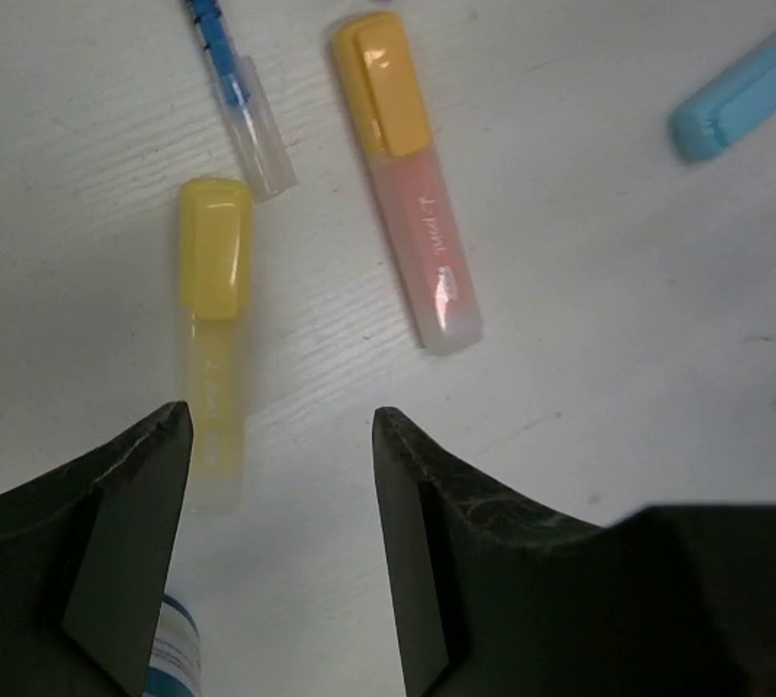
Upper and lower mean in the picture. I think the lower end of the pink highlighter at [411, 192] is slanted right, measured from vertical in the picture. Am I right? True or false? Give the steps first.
Ends: lower [457, 351]; upper [360, 16]
Result: True

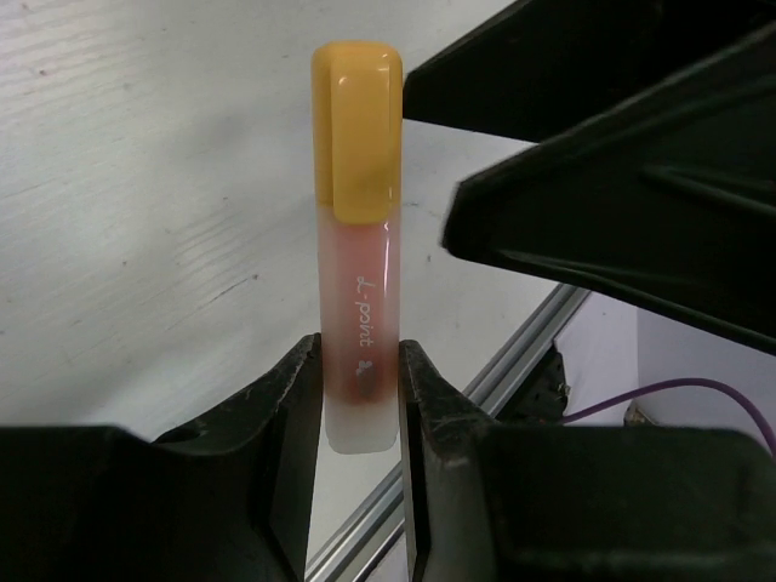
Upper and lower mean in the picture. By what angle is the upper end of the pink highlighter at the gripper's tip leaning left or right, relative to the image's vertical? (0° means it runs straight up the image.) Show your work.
Ends: upper [352, 41]; lower [365, 452]
Result: Left by 2 degrees

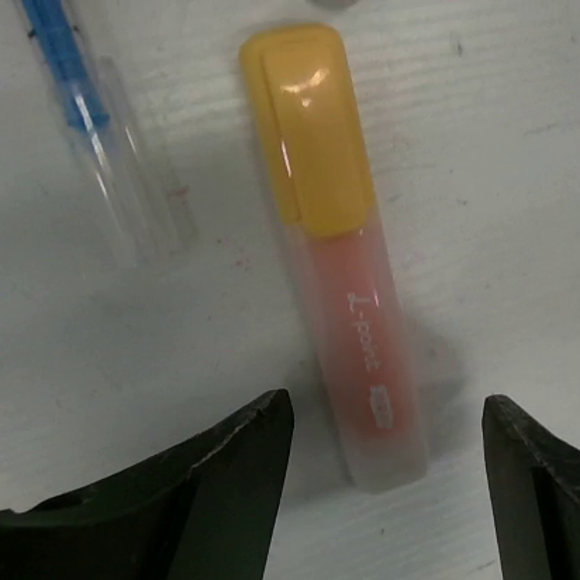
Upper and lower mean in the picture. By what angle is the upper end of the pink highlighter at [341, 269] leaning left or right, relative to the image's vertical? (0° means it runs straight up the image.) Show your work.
Ends: upper [283, 26]; lower [393, 486]
Result: Left by 14 degrees

